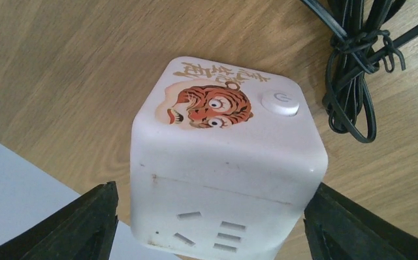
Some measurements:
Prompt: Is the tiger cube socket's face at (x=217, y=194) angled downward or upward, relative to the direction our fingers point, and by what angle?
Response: Down by 5°

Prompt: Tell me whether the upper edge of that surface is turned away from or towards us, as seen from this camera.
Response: Towards

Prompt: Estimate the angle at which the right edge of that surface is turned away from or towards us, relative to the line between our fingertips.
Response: Towards by 5°

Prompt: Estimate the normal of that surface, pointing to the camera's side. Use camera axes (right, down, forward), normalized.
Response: x=-0.09, y=0.58, z=-0.81

